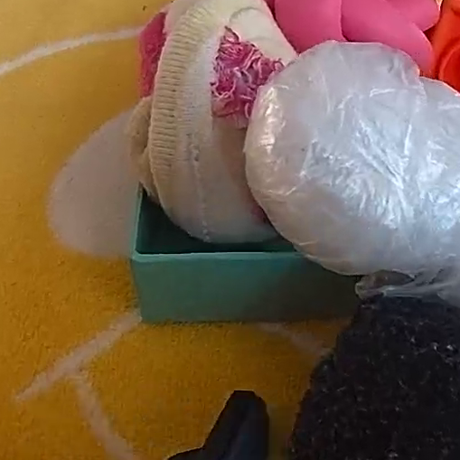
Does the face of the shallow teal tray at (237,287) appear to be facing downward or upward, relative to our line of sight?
downward
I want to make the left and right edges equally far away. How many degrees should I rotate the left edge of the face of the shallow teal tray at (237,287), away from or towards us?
turn it 4 deg away from us
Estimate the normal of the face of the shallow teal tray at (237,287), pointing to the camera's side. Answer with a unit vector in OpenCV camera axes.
[0.02, 0.75, -0.66]
